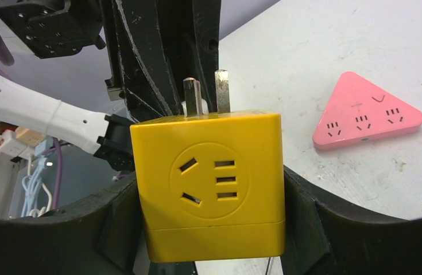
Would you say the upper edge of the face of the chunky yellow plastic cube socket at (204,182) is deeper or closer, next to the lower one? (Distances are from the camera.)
closer

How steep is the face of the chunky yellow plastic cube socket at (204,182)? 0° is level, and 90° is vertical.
44°

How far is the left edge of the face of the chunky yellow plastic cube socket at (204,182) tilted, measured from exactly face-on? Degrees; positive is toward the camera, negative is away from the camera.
-6

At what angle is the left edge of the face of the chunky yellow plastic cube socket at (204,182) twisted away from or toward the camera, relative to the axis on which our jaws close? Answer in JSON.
{"direction": "away", "degrees": 2}

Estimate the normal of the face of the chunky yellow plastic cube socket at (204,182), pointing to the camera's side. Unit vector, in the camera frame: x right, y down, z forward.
[-0.07, 0.11, -0.99]

